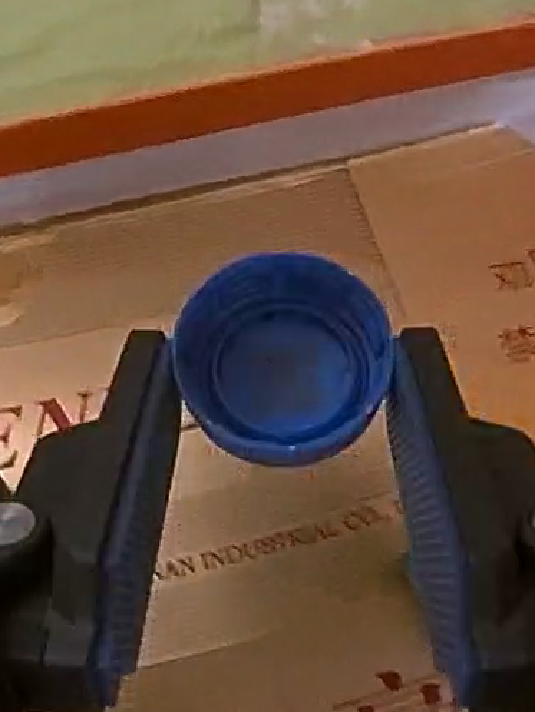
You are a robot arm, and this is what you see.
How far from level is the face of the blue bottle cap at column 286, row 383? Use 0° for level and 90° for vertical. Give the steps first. Normal (right, down, forward): (0.06, -0.14, -0.99)
Up: (0.04, -0.35, -0.94)
Result: 13 degrees
